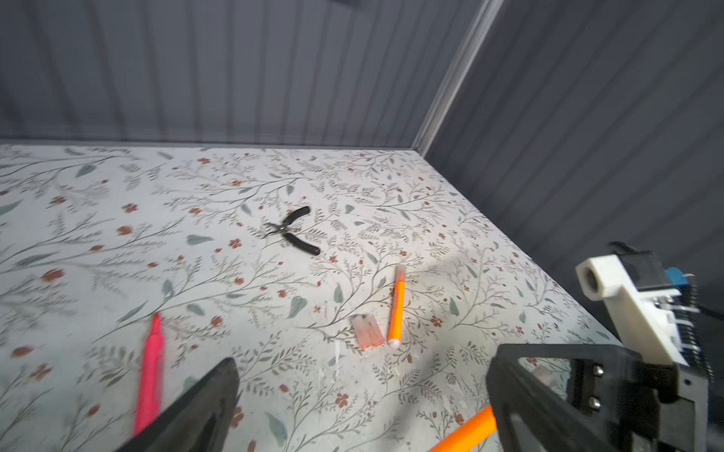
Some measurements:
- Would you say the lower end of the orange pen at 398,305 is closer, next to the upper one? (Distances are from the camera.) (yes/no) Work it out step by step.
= Ends: lower 394,348; upper 401,265
Axis, upper to lower (right, down, forward): (-0.19, 0.58, -0.79)
Result: yes
